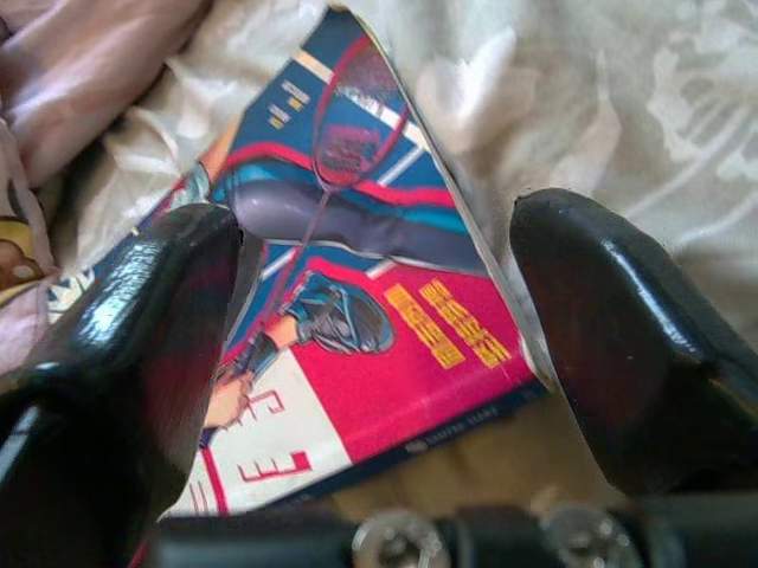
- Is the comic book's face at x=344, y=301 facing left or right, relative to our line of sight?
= Left
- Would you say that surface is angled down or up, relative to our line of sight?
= Up
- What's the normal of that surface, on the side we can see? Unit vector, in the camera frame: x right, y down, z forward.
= [-0.55, -0.33, -0.77]
